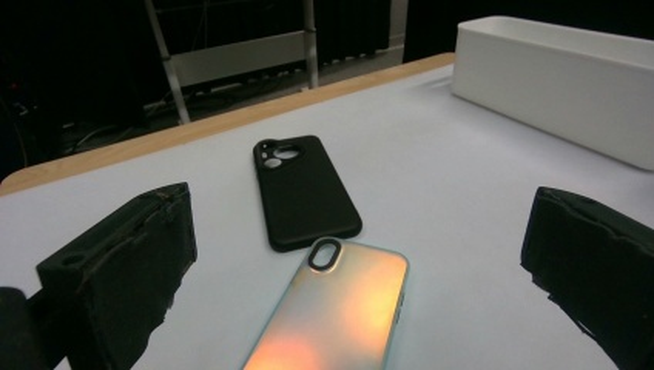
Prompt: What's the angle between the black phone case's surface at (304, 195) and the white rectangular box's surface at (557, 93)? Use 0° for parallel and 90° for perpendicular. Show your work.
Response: Normal (right, down, forward): x=-0.02, y=-0.79, z=-0.61
Other normal: x=-0.84, y=0.39, z=-0.38
Result: 87°

